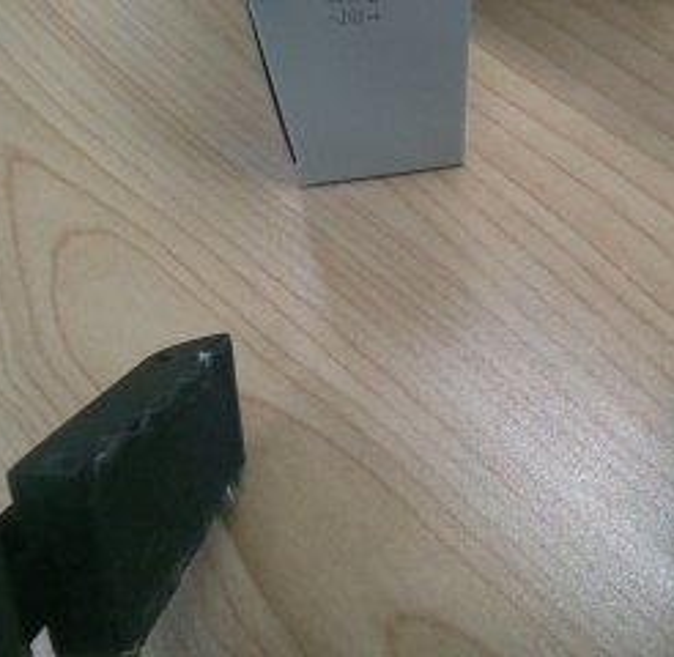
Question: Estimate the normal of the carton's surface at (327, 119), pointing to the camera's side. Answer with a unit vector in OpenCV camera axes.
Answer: (0.13, 0.85, -0.50)

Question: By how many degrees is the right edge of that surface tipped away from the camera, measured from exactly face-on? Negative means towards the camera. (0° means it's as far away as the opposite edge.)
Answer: 8

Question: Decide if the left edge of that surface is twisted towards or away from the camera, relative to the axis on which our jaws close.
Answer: towards the camera

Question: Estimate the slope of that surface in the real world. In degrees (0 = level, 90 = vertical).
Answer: 89°

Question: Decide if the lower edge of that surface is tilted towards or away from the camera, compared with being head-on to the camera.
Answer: away from the camera

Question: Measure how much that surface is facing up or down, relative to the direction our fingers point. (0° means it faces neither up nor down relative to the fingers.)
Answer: down by 43°

